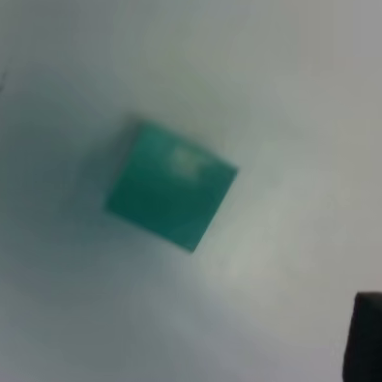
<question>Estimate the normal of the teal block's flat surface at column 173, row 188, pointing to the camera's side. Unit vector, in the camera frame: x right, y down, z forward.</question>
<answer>[-0.02, 0.28, -0.96]</answer>
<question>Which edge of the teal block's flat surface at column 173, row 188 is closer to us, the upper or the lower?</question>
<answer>The upper edge.</answer>
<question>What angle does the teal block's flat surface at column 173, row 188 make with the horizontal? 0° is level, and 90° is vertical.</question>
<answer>13°.</answer>
